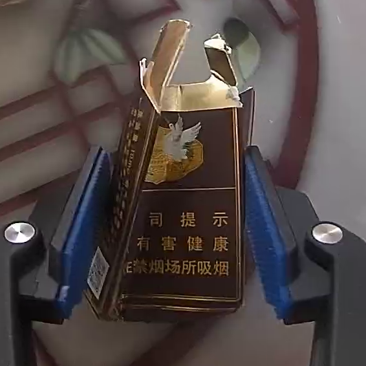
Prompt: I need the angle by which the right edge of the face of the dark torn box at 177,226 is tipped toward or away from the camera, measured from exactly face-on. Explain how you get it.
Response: Normal (right, down, forward): [-0.07, 0.01, -1.00]
Result: Toward the camera by 5 degrees

